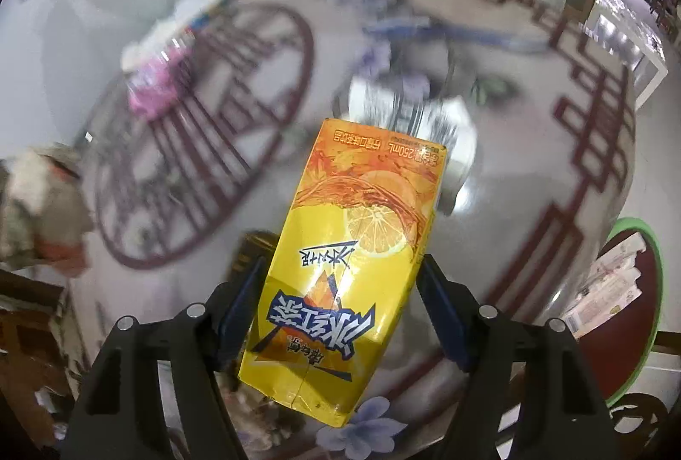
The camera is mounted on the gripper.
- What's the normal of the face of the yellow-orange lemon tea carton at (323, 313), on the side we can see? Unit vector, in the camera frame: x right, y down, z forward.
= [-0.19, -0.19, -0.96]
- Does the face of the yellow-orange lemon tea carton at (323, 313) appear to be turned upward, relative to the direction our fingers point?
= yes
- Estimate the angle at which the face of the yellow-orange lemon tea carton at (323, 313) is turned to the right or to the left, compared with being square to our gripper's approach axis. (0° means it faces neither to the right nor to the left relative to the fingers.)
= to the left by 14°
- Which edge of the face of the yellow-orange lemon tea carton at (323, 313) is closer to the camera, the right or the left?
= the right edge
